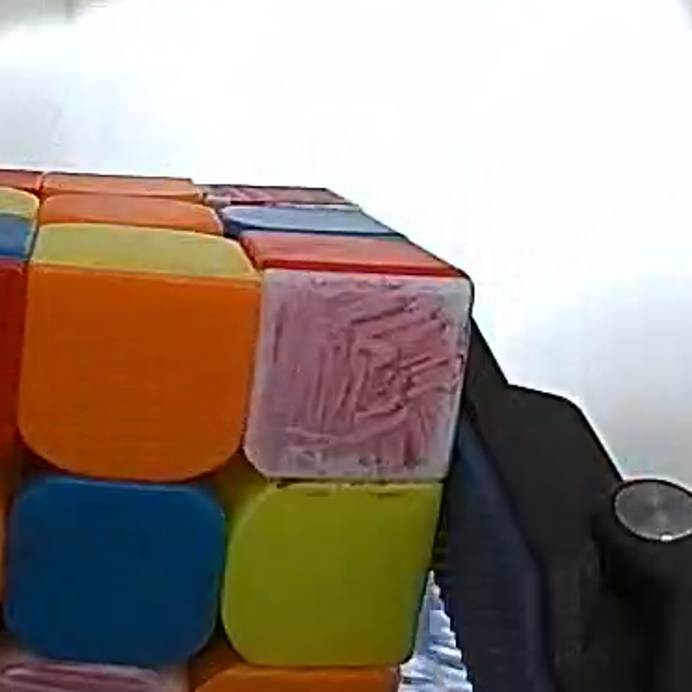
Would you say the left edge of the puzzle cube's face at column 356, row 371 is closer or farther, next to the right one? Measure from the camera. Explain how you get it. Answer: Normal (right, down, forward): (0.25, 0.25, -0.94)
Result: Closer
